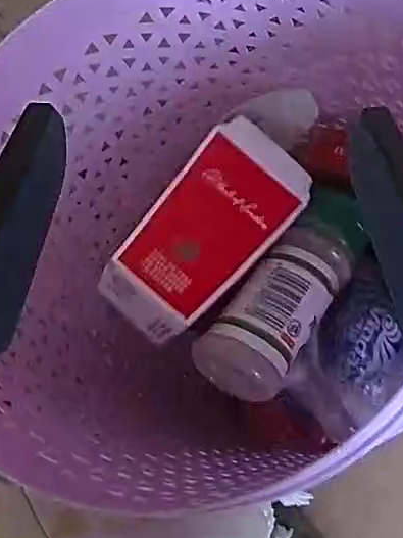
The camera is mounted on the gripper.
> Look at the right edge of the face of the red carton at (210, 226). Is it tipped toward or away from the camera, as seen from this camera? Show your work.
Normal (right, down, forward): (0.22, -0.04, -0.98)
Result: away
